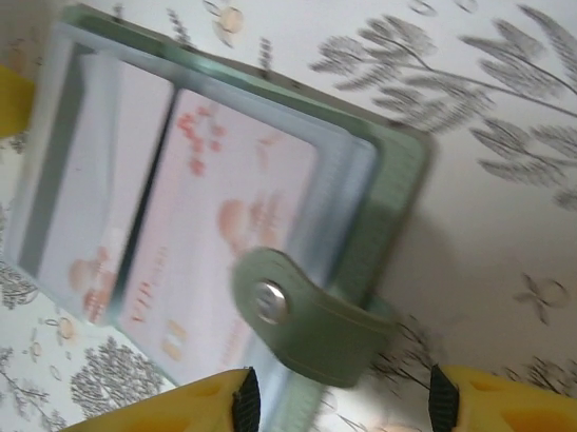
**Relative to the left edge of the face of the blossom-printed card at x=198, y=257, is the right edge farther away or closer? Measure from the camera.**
Closer.

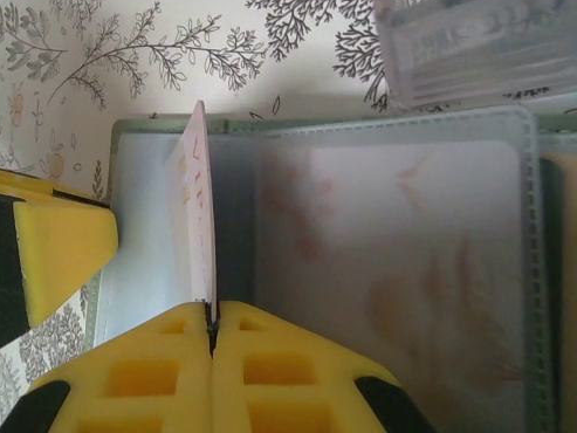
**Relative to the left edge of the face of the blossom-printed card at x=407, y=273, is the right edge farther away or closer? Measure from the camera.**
Closer.

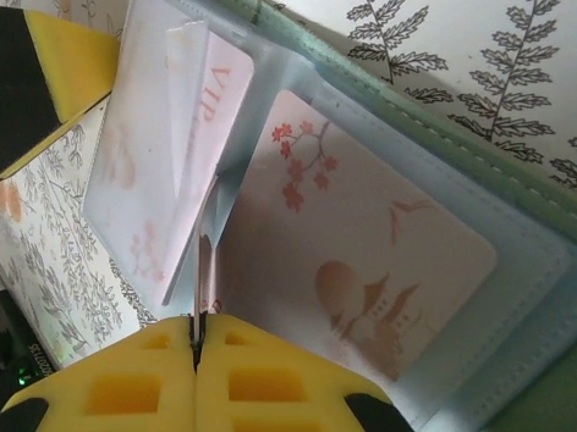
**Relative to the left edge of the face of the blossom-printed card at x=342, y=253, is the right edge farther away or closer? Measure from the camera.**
Closer.

